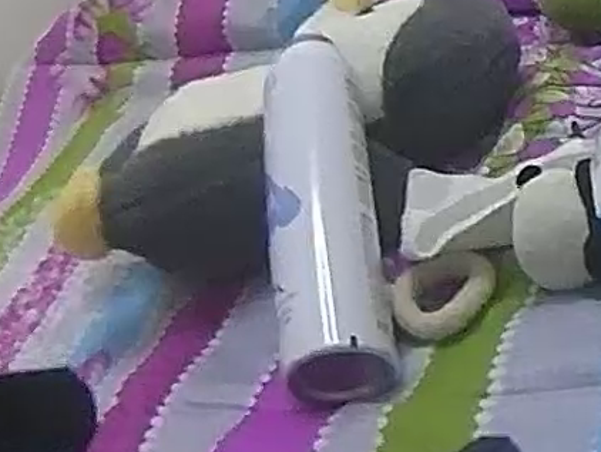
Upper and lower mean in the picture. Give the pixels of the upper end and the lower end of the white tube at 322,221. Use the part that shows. 306,38 and 349,403
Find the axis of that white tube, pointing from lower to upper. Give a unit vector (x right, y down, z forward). (-0.08, -0.80, 0.60)
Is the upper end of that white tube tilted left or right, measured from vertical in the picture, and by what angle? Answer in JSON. {"direction": "left", "degrees": 7}
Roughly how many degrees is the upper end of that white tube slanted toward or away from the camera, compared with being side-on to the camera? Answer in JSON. {"direction": "away", "degrees": 38}
